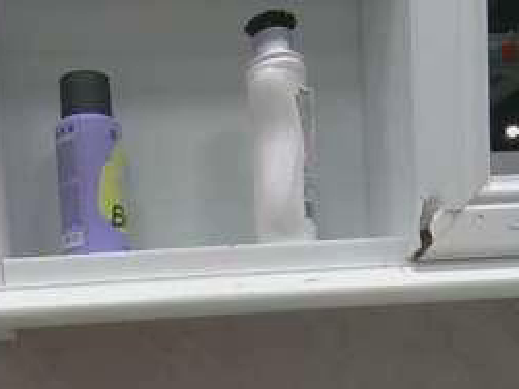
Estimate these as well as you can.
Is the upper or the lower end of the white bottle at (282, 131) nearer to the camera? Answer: the lower end
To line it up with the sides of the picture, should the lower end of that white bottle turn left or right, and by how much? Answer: turn it 4 deg left
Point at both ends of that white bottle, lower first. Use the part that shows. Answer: (290, 241) and (273, 10)
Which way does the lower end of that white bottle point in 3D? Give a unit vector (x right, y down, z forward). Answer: (0.09, 0.96, -0.28)
